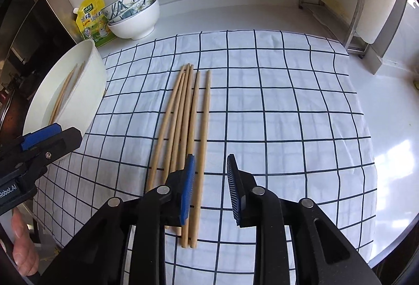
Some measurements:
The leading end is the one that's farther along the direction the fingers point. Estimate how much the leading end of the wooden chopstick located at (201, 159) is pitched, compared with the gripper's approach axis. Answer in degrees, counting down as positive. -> -50
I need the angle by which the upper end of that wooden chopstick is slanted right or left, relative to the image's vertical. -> right by 6°
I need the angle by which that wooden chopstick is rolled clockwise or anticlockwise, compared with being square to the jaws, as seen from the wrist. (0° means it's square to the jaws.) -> clockwise by 6°
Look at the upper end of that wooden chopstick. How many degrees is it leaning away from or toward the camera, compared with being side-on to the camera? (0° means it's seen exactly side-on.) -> away by 17°
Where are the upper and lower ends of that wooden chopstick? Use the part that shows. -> (210, 70) and (193, 247)
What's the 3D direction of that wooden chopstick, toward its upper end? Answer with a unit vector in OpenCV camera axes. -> x=0.08, y=-0.94, z=0.32
